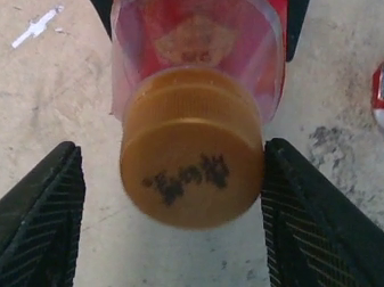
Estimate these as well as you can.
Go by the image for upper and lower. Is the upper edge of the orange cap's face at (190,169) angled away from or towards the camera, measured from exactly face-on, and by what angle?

36° towards the camera

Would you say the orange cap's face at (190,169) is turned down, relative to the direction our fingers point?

No

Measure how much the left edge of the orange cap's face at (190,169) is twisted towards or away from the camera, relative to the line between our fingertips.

1° away from the camera

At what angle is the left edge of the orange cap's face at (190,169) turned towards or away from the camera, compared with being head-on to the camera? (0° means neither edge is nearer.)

1° towards the camera

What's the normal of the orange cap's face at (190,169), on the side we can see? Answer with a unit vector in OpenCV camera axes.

x=0.01, y=0.55, z=-0.84

